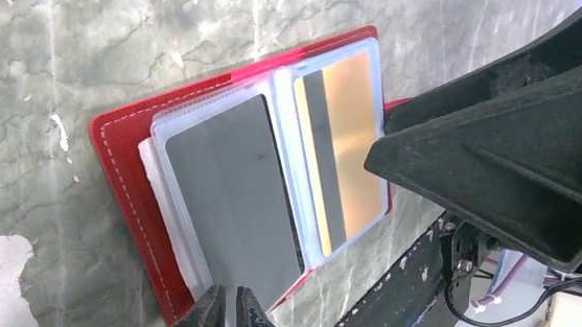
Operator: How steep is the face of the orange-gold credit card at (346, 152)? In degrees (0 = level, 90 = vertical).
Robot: 0 degrees
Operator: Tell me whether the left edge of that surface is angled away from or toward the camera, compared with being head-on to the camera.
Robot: Toward
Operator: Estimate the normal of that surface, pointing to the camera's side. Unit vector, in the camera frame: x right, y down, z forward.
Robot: [0.74, 0.06, -0.67]
